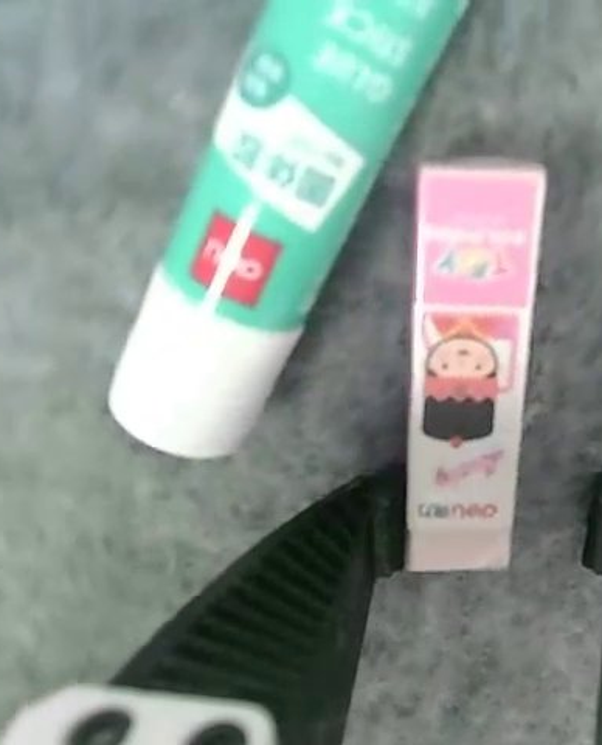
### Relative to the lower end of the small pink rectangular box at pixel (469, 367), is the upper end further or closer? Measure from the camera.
Closer

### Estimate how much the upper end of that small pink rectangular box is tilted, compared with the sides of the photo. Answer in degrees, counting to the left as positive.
-3

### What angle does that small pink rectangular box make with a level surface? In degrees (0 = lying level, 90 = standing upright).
2 degrees

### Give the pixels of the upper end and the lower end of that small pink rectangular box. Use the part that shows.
(482, 159) and (457, 574)

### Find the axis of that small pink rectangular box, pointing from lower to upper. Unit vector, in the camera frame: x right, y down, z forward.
x=-0.04, y=-0.91, z=-0.41

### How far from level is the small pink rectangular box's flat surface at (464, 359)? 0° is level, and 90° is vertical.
3 degrees

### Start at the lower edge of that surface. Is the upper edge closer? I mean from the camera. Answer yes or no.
Yes

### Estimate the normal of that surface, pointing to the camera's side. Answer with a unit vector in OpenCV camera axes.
x=-0.12, y=0.41, z=-0.90

